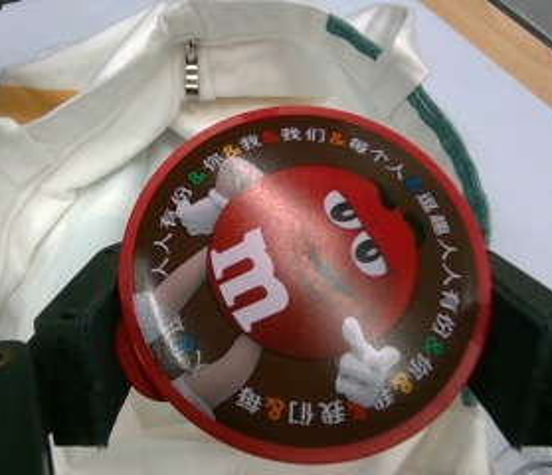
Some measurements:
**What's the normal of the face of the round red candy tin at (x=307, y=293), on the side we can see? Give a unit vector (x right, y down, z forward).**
[0.05, -0.27, -0.96]

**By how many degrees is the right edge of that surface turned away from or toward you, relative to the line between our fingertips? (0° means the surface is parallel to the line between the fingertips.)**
0 deg

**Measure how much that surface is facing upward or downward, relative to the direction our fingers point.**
34 deg up

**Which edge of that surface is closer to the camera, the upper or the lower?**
lower

